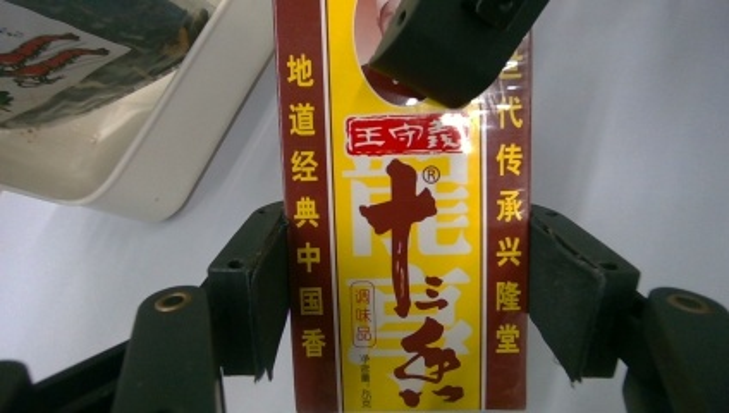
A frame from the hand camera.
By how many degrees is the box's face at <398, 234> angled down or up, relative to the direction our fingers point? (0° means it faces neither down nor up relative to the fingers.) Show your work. Normal (right, down, forward): (-0.03, 0.08, -1.00)
Fingers: (0.00, -0.32, 0.95)
Result: Up by 14°
